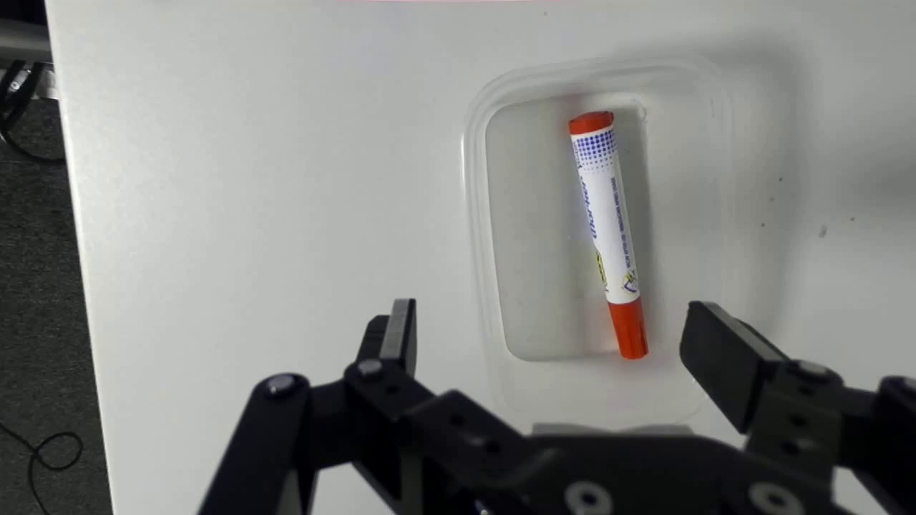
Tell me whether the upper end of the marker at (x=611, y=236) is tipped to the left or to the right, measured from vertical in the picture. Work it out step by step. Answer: Ends: upper (x=588, y=112); lower (x=634, y=360)
Result: Left
